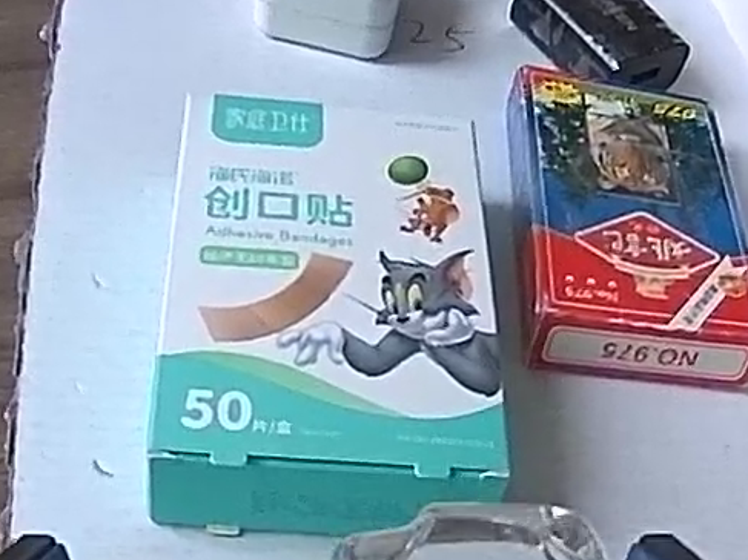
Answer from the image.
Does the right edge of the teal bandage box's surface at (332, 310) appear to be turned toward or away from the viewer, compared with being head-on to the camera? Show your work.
Normal (right, down, forward): (0.16, -0.62, -0.77)
Result: Away.
